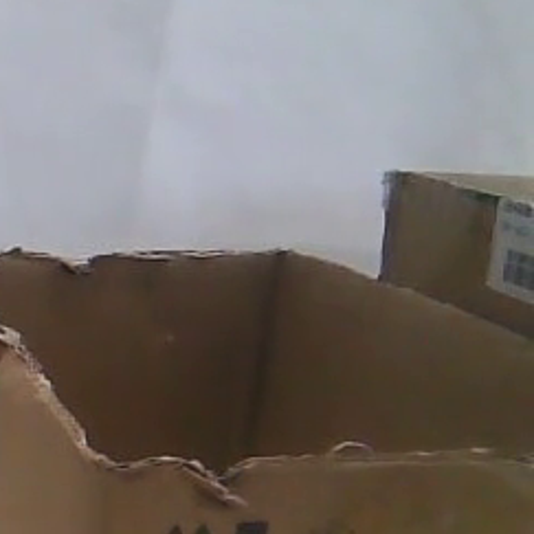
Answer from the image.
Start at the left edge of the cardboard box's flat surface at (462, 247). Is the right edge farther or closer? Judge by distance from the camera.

Closer

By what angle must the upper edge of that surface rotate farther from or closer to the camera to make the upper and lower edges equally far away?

Turn it closer to the camera by 3°

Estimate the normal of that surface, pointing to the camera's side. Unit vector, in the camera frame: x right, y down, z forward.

(-0.91, -0.02, -0.42)

